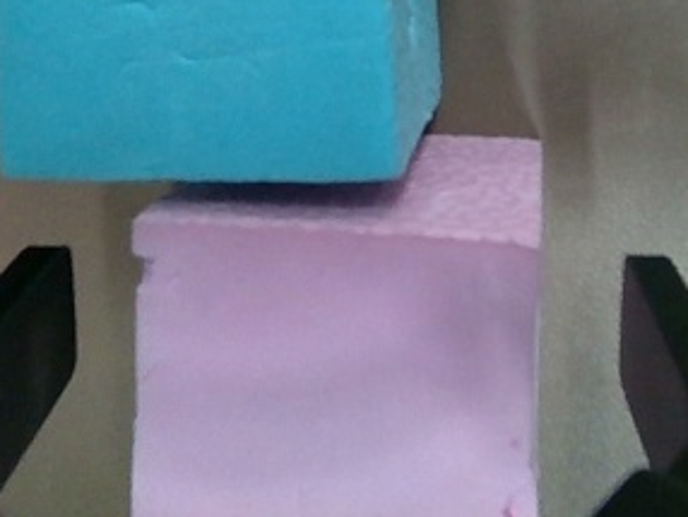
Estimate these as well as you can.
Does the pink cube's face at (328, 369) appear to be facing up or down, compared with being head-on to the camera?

Down

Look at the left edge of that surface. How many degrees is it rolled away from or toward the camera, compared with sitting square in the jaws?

7° away from the camera

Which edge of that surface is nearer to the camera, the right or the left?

The right edge

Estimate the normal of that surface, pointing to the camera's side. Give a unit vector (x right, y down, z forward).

[-0.19, 0.36, -0.91]

